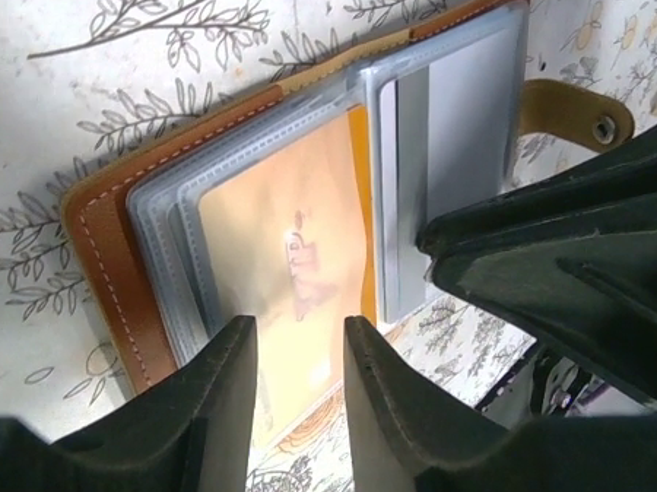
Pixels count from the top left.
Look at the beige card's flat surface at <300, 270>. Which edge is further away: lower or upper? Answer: lower
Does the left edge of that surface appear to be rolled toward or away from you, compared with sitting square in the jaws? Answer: toward
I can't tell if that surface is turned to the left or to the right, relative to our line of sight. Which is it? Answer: right
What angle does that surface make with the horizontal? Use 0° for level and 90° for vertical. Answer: 1°
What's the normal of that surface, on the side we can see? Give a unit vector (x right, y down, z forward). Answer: x=0.72, y=0.38, z=-0.58
